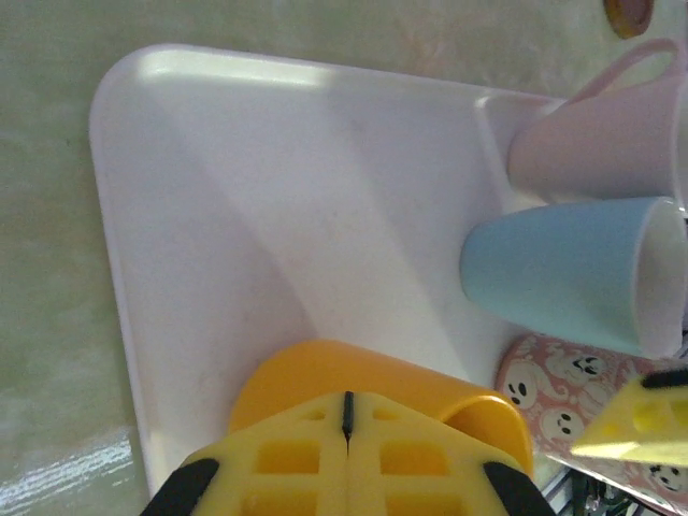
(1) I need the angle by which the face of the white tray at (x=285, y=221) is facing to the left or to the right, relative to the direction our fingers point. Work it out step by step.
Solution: Normal (right, down, forward): x=0.62, y=0.06, z=-0.79
Fingers: x=0.02, y=-0.49, z=0.87
Result: right by 42 deg
